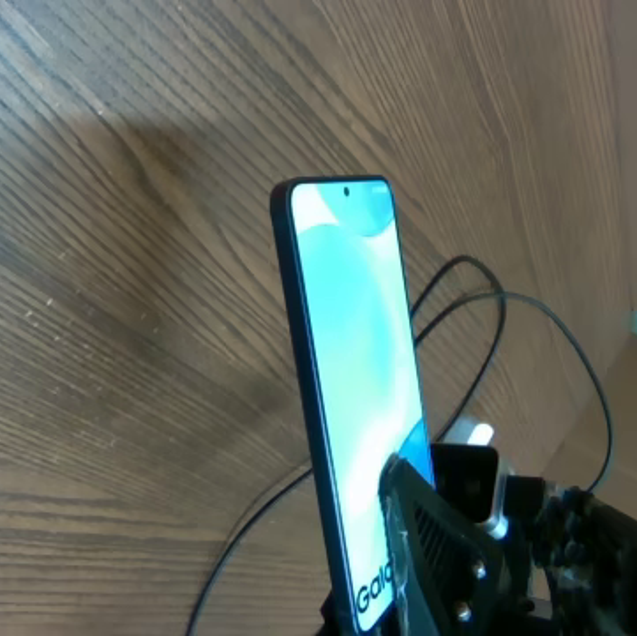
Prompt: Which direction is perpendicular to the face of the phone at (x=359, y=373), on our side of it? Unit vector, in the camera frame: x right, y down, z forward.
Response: (0.81, -0.05, -0.58)

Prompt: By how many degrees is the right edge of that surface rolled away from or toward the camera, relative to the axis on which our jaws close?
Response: Away by 45 degrees

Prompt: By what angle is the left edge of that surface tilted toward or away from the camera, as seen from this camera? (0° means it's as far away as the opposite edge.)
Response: Toward by 58 degrees

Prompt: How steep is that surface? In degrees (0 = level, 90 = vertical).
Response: 25 degrees

